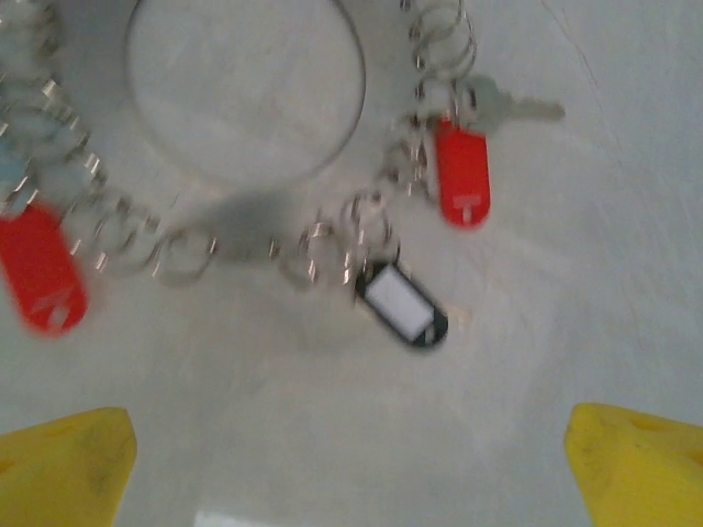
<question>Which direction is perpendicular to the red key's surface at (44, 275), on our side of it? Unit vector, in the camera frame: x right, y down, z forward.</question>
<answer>(0.18, -0.02, -0.98)</answer>
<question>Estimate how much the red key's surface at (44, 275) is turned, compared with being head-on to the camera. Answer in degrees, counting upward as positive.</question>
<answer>0</answer>
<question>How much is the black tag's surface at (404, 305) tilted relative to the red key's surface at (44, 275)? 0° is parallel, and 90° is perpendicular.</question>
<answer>10 degrees.</answer>
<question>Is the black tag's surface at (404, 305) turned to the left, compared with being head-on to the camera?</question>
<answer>No.</answer>
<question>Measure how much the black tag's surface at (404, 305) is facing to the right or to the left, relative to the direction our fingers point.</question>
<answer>Right by 12 degrees.</answer>
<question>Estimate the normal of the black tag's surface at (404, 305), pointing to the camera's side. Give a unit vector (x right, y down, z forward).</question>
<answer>(0.21, 0.15, -0.97)</answer>
